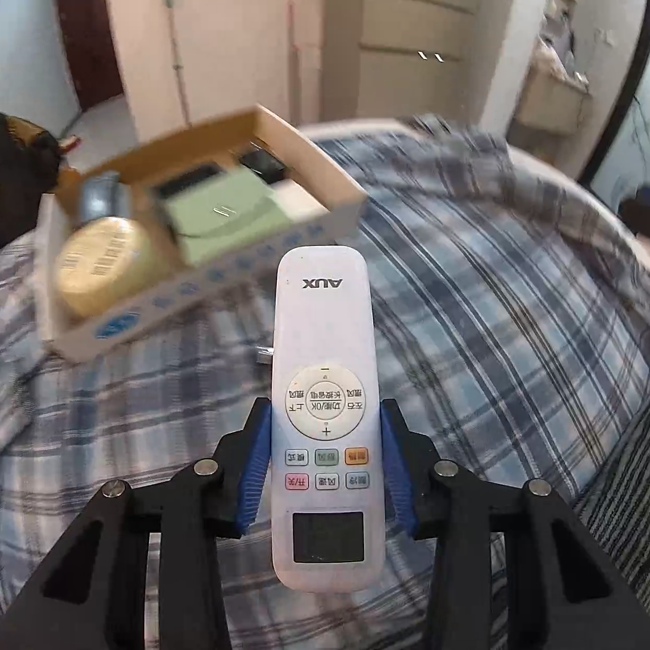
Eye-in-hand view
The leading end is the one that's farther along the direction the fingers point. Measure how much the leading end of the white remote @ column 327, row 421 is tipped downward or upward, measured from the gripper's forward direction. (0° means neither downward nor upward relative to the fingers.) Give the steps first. Ends: upper column 323, row 246; lower column 332, row 592
Axis, lower to upper (right, down, forward): x=-0.02, y=-0.90, z=0.43
Fingers: x=-0.01, y=-0.27, z=0.96
Result: 49° upward
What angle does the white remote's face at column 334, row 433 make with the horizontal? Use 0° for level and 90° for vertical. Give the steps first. Normal (right, down, forward): x=0.00, y=-0.43, z=-0.90
Up: x=0.04, y=-0.53, z=-0.85
Result: 7°
